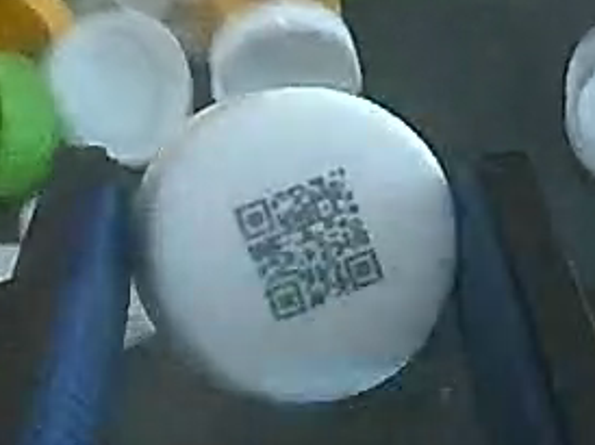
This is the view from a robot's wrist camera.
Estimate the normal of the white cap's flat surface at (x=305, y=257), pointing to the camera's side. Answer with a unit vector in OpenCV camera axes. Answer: (0.00, 0.03, -1.00)
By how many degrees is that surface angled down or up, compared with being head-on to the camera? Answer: 3° down
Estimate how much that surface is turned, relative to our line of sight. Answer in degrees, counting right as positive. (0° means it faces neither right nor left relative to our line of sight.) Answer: 1
